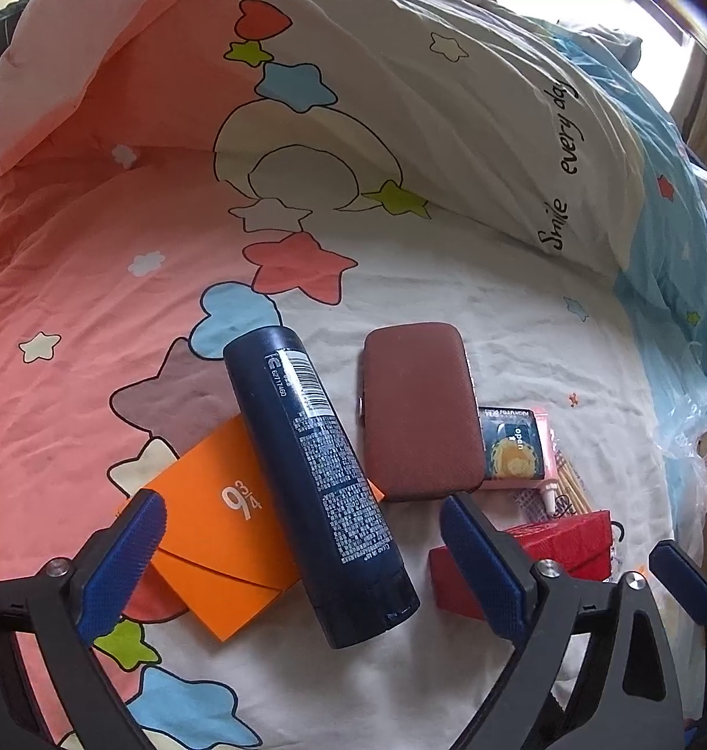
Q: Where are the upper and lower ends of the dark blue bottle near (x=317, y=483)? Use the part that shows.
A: (x=256, y=329) and (x=380, y=634)
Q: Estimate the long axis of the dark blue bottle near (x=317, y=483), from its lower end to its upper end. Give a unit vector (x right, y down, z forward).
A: x=-0.41, y=-0.83, z=0.37
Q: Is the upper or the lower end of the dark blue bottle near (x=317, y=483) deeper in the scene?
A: The upper end
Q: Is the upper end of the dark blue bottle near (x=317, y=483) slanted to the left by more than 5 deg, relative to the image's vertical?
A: Yes
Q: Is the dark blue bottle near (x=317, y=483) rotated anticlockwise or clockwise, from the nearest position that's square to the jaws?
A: Anticlockwise
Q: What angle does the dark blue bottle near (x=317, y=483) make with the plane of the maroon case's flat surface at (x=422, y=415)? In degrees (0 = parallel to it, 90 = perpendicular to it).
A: 12 deg
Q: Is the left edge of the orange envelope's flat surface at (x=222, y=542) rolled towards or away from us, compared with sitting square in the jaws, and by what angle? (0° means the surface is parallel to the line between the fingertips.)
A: Towards us by 5 deg
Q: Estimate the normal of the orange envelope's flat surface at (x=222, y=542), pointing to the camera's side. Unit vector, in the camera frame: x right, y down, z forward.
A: x=0.22, y=-0.49, z=-0.84
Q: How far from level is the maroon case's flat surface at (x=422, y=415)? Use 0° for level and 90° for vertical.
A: 22 deg
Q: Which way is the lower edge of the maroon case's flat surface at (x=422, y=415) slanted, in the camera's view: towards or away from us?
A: Towards us
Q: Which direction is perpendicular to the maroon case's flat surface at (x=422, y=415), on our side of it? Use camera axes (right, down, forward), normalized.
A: x=-0.15, y=-0.55, z=-0.82
